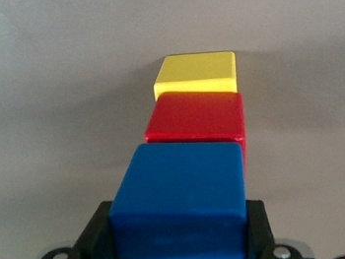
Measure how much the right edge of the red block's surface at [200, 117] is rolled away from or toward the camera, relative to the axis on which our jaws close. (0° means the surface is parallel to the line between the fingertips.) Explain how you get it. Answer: Normal (right, down, forward): x=-0.10, y=-0.85, z=-0.52
Line between the fingertips: x=1.00, y=-0.01, z=-0.08
Result: 3 degrees toward the camera.
